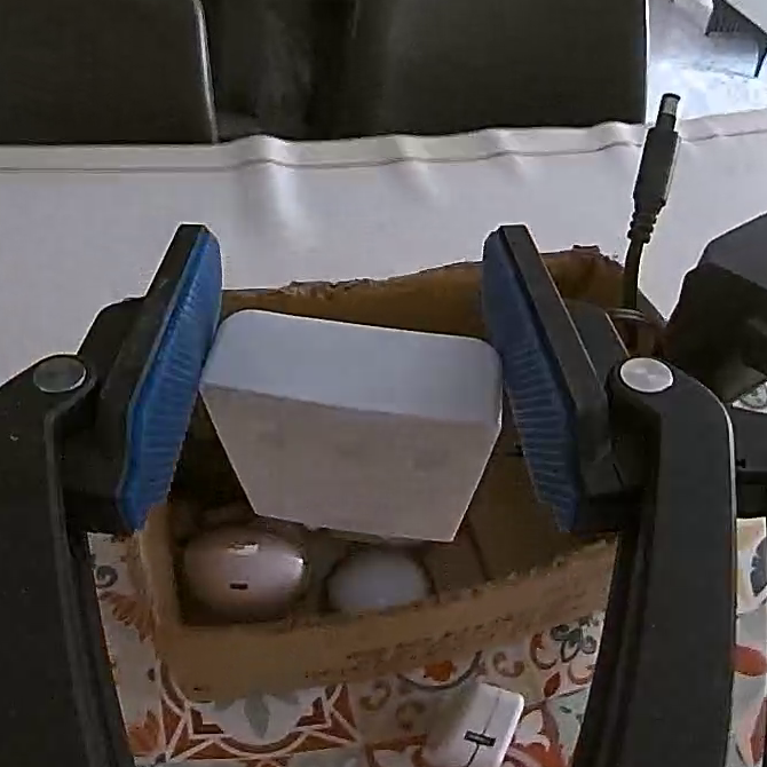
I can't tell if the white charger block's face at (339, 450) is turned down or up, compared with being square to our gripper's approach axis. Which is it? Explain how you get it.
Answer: Normal (right, down, forward): x=-0.06, y=0.82, z=-0.57
Fingers: x=-0.05, y=-0.66, z=0.75
Result: Down.
